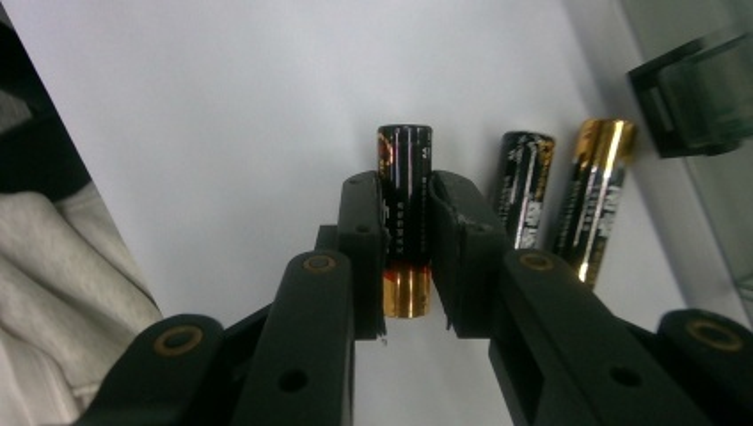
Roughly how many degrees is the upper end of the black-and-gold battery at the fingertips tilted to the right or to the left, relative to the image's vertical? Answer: left by 3°
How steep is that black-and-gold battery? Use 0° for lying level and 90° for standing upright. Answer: 2°
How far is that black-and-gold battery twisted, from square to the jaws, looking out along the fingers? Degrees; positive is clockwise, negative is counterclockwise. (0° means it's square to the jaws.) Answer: -4
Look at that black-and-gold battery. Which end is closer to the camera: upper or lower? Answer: upper
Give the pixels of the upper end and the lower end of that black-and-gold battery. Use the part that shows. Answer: x=400, y=124 and x=410, y=316
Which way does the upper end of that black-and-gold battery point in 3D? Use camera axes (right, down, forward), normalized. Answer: [-0.06, -0.99, -0.12]
